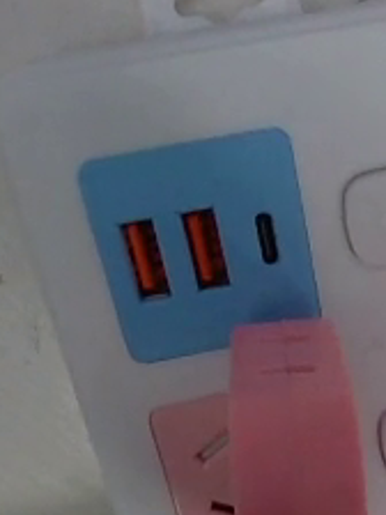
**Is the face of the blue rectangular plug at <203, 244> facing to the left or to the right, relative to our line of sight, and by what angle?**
left by 4 deg

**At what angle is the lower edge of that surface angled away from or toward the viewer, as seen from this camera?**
away by 11 deg

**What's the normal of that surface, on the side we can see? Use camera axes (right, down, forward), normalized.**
[-0.08, 0.21, -0.98]

